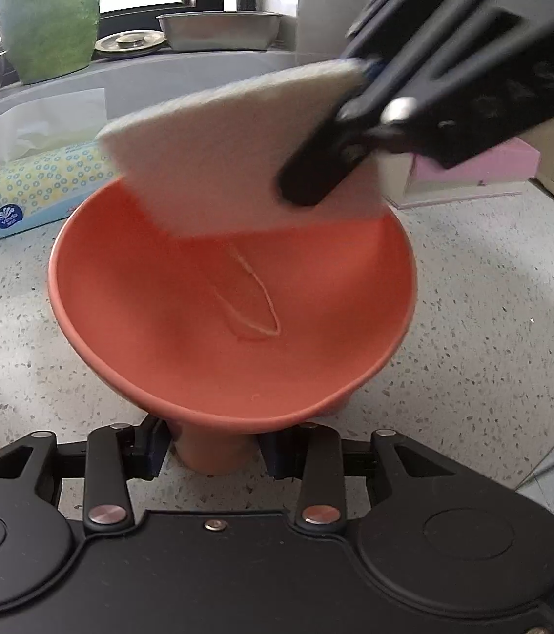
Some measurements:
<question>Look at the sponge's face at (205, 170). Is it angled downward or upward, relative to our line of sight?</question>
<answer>Down</answer>
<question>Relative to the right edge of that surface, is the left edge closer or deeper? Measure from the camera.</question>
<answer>Deeper</answer>
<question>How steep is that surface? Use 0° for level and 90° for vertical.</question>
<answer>86 degrees</answer>
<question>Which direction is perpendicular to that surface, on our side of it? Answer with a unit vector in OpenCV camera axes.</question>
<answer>[-0.13, 0.79, -0.60]</answer>
